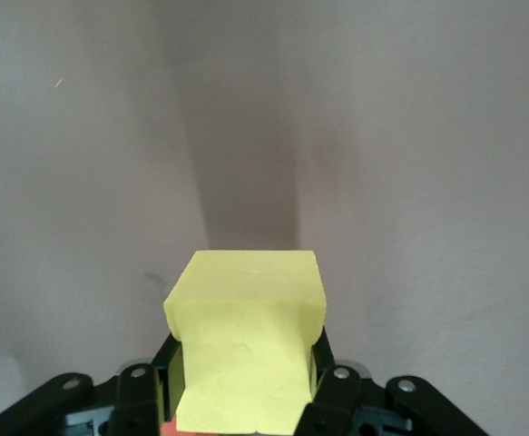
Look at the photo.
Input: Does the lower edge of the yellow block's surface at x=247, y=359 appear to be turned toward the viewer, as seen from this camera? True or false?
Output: false
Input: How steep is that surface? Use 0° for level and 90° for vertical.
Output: 11°
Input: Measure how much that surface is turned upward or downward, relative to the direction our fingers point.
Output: downward by 5°
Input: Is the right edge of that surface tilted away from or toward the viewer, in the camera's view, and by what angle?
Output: toward the viewer by 7°
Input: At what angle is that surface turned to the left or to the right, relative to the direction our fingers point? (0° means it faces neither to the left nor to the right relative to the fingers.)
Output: to the left by 2°
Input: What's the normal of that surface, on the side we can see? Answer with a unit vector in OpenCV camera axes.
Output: x=-0.06, y=0.16, z=-0.99
